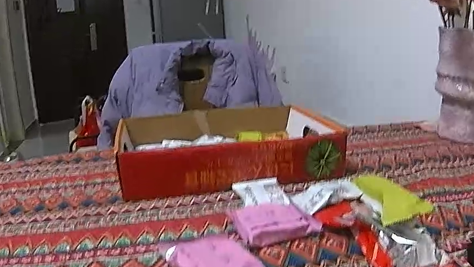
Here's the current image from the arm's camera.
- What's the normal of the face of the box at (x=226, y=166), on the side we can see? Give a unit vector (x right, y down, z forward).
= x=0.23, y=0.26, z=-0.94
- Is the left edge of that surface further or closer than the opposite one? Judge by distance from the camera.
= closer
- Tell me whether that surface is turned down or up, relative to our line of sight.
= down
